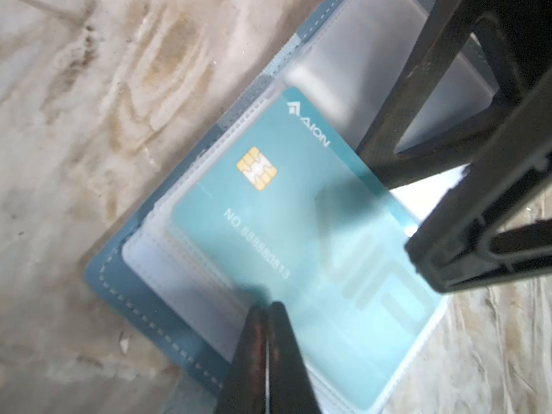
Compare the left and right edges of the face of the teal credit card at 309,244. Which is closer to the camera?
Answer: Left
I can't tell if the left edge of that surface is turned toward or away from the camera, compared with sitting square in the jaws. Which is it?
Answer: Toward
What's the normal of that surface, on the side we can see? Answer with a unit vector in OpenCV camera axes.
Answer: [0.24, 0.08, -0.97]
